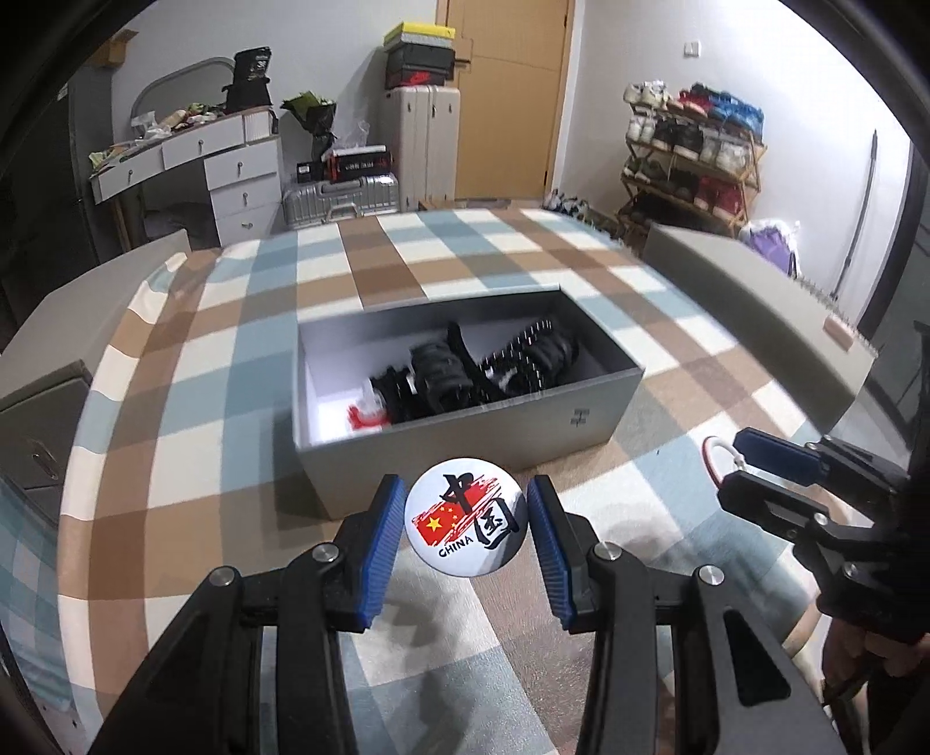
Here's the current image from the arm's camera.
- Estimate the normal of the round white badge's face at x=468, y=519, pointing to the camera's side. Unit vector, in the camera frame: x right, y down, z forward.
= x=0.02, y=-0.54, z=-0.84
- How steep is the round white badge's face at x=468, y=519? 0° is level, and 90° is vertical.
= 15 degrees
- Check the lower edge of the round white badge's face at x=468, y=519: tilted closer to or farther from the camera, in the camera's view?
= closer
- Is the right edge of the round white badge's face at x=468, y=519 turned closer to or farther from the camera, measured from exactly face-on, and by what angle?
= 2 degrees farther
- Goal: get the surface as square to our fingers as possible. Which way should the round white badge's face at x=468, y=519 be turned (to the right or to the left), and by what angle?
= turn it 1 degree left
